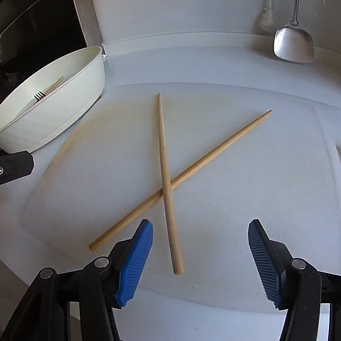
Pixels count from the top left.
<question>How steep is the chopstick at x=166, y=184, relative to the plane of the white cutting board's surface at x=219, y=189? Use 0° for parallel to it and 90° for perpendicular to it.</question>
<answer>1°</answer>
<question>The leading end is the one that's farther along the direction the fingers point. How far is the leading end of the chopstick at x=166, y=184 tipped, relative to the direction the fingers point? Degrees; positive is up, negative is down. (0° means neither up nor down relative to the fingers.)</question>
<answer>39</answer>
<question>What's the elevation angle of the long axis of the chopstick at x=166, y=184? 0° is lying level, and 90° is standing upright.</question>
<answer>1°</answer>
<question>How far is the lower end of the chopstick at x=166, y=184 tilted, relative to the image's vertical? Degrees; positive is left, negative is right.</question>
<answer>-6</answer>
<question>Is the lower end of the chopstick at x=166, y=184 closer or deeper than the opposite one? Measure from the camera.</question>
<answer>closer</answer>
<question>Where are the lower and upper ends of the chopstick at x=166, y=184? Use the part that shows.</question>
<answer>x=179, y=274 and x=159, y=93</answer>
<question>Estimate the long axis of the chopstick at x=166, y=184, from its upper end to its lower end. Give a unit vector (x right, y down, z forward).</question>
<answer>x=0.10, y=0.77, z=-0.63</answer>
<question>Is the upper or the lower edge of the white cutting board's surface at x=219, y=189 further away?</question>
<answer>upper</answer>
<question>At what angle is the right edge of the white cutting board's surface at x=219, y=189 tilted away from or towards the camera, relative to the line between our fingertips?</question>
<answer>towards by 4°</answer>
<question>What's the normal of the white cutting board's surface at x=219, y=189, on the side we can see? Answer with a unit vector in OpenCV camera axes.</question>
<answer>x=-0.18, y=-0.60, z=-0.78</answer>
